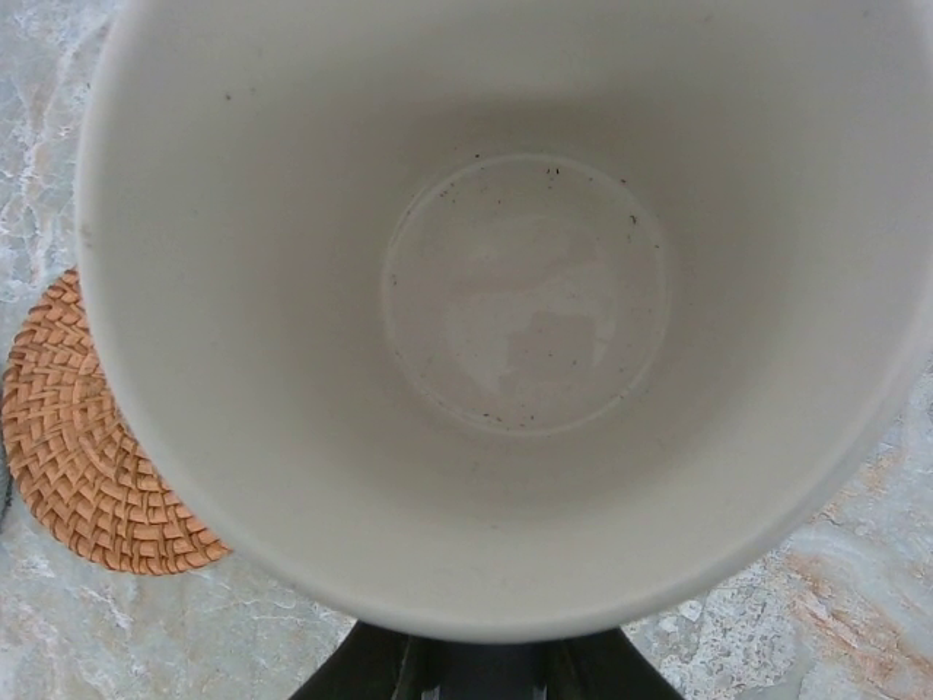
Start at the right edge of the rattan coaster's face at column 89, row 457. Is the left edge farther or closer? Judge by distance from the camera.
farther

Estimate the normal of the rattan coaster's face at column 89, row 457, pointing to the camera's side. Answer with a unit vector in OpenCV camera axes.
[-0.12, -0.08, -0.99]

